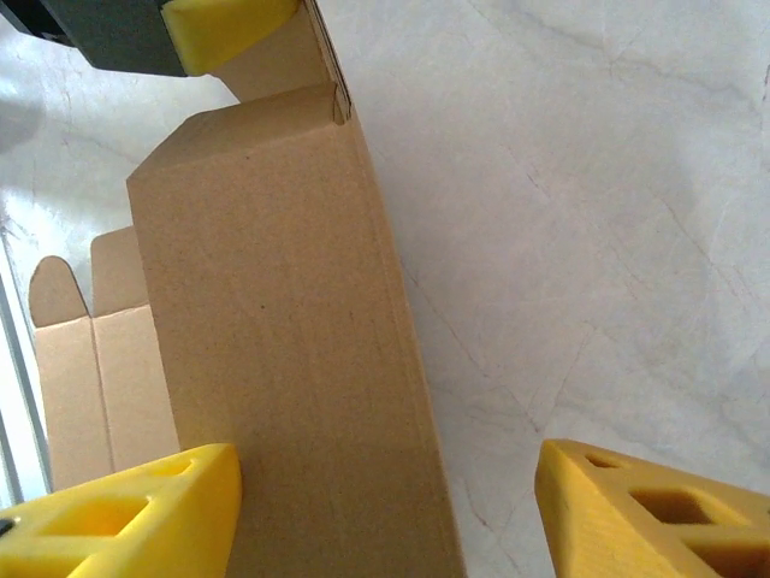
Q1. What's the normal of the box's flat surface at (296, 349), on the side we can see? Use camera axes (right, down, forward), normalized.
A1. (-0.09, 0.00, -1.00)

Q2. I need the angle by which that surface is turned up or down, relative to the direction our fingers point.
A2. 26 degrees up.

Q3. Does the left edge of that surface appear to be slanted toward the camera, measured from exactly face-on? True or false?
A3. False.

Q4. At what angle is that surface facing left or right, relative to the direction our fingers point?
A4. 6 degrees left.

